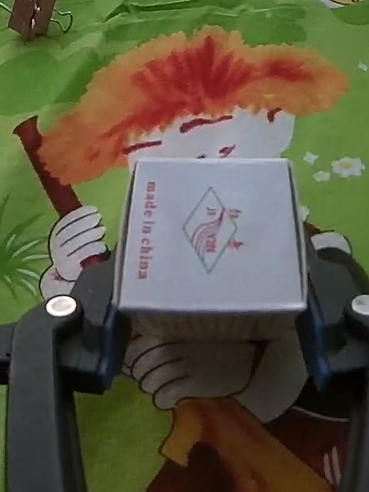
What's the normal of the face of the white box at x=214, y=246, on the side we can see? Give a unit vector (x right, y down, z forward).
(-0.10, -0.33, -0.94)

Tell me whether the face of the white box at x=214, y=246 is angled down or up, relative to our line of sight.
up

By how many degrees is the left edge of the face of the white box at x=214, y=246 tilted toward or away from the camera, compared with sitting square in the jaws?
away by 3 deg

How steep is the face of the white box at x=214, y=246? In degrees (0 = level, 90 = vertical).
4 deg

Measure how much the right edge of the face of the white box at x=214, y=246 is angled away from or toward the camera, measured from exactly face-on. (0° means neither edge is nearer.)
toward by 2 deg

